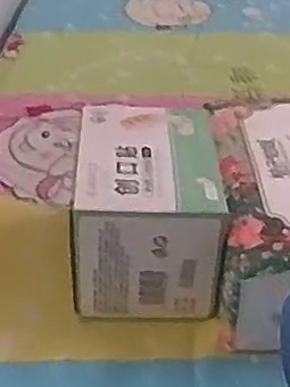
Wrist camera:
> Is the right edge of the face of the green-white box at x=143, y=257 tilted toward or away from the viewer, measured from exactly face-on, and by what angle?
Away from the viewer by 3 degrees.
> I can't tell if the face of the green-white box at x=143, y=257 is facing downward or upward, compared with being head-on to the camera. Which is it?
Downward.
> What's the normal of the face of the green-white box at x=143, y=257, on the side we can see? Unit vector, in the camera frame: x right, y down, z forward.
(0.04, 0.56, -0.83)
